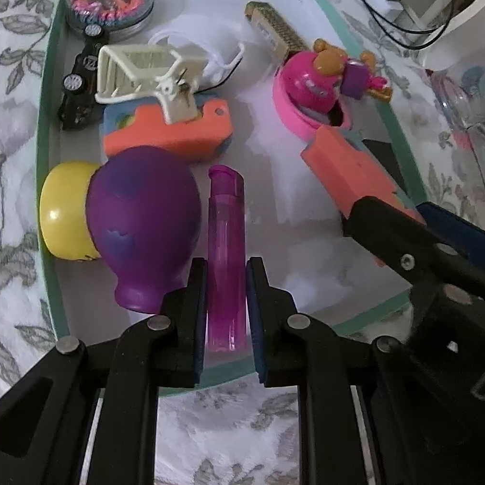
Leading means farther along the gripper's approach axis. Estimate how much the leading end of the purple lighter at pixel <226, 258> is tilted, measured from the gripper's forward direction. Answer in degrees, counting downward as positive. -56
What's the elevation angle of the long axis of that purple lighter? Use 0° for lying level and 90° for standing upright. 0°
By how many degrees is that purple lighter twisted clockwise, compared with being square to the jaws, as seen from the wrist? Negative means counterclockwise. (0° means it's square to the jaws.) 1
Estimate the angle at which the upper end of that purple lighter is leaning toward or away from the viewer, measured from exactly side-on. away from the viewer by 6°
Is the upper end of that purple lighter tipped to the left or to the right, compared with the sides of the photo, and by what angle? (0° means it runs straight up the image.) 0°
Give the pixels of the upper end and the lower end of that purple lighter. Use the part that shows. <227, 165> and <225, 351>
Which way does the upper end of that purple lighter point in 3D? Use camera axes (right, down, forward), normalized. (-0.01, -0.99, 0.15)
